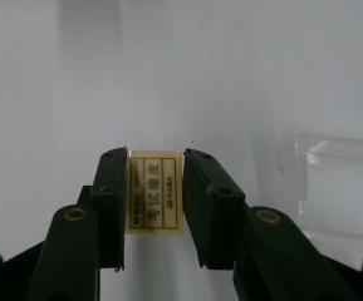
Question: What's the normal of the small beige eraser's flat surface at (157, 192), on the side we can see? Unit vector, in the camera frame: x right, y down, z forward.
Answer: [0.09, -0.06, -0.99]

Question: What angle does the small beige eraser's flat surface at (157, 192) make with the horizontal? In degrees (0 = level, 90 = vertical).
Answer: 14°

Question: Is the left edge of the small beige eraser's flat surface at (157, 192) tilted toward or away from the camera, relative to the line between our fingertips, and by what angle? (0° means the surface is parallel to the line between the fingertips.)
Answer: away from the camera by 7°

